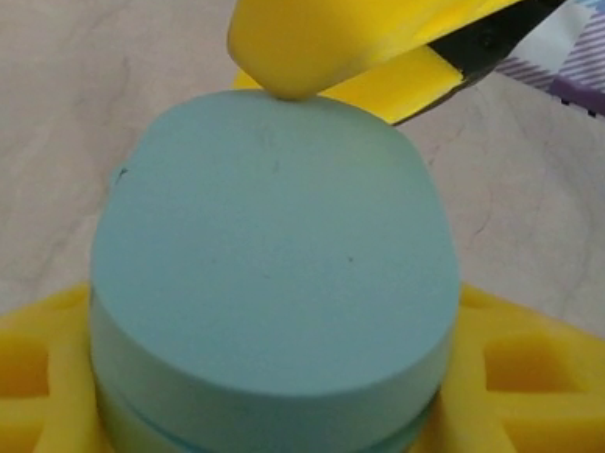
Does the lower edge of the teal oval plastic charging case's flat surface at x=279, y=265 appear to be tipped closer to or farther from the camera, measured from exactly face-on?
closer to the camera

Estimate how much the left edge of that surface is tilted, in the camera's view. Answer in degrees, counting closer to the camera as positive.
11

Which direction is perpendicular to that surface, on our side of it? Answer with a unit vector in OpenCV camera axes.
x=0.16, y=-0.70, z=-0.69

